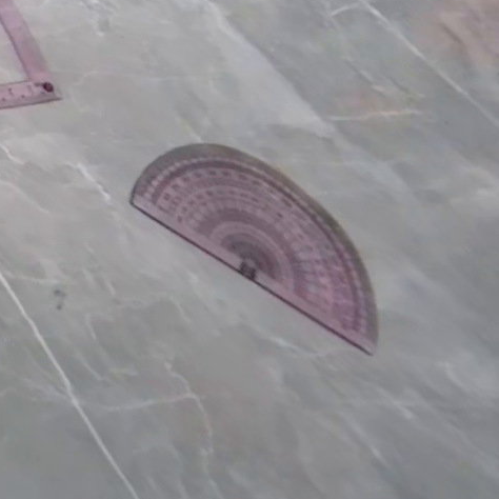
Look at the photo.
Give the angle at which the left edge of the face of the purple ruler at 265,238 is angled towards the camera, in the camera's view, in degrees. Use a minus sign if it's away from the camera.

46

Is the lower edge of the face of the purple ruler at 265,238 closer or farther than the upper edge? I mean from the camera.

Closer.

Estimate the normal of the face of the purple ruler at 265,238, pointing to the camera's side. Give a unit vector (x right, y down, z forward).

[0.68, -0.31, -0.67]

